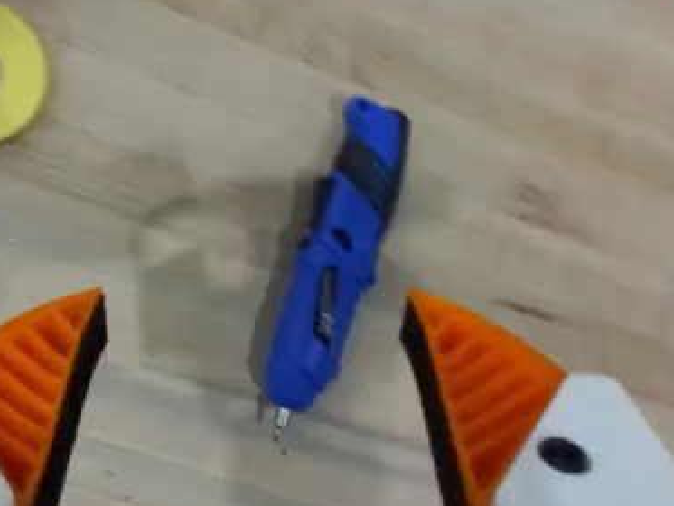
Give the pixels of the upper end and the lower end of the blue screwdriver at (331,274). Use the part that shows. (390,105) and (273,439)
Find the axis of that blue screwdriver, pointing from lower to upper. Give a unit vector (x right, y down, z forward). (0.33, -0.94, 0.06)
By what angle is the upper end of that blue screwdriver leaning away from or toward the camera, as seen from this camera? 2 degrees away
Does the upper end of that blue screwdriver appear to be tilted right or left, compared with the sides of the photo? right
